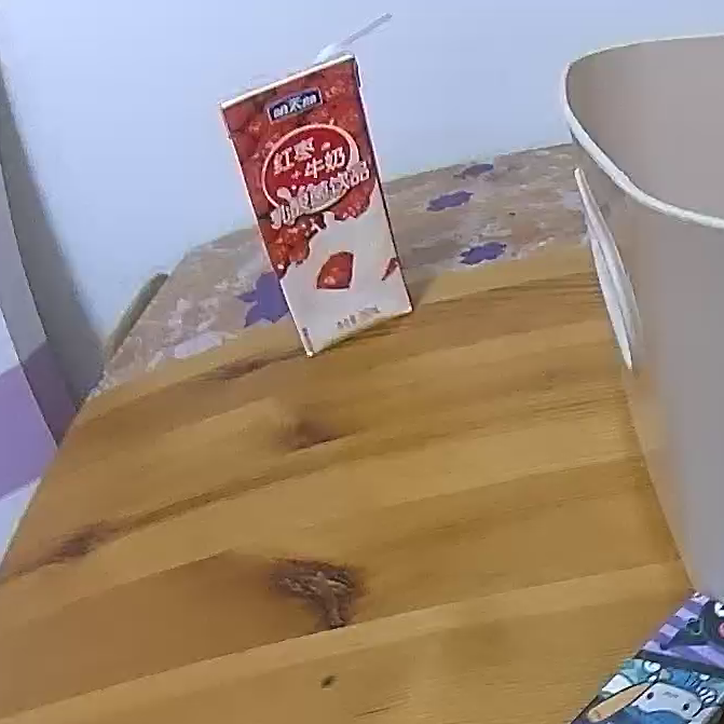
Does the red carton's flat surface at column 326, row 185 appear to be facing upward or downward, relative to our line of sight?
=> down
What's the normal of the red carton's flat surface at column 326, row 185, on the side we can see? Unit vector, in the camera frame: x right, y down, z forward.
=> x=0.20, y=0.43, z=-0.88
